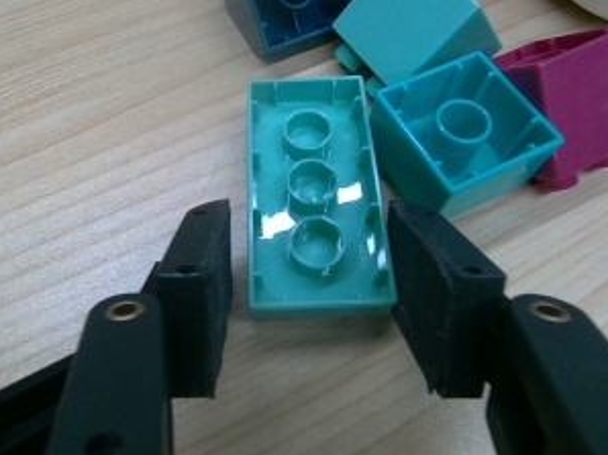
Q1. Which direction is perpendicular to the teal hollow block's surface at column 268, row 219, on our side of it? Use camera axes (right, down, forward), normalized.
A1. x=0.04, y=-0.40, z=-0.92

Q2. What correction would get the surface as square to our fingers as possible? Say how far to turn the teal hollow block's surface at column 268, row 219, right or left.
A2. turn it 3 degrees right

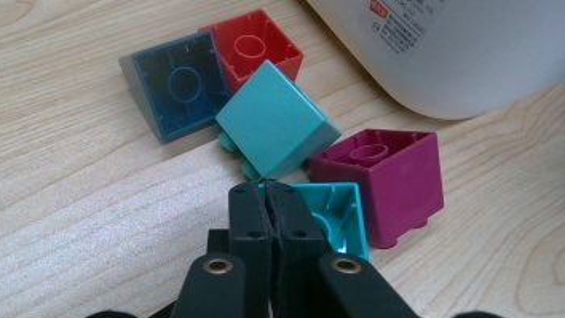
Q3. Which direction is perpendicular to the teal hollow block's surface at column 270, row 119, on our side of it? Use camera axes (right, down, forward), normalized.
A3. x=-0.34, y=-0.06, z=-0.94

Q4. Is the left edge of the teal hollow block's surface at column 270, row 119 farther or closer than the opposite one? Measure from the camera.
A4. farther

